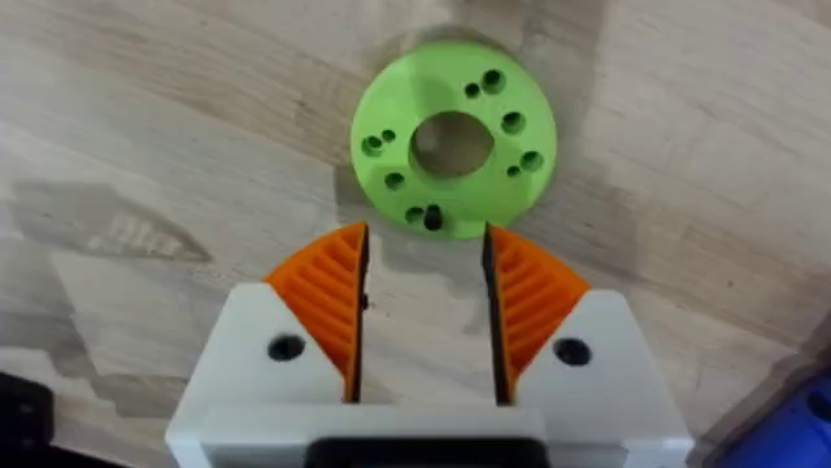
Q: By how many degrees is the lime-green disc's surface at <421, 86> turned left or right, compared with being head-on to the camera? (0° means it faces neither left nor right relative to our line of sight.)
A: left by 4°
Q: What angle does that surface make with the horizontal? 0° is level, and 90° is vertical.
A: 1°
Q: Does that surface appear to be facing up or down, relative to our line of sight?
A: down
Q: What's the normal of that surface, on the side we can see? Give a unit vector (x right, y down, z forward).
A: x=-0.08, y=0.48, z=-0.87
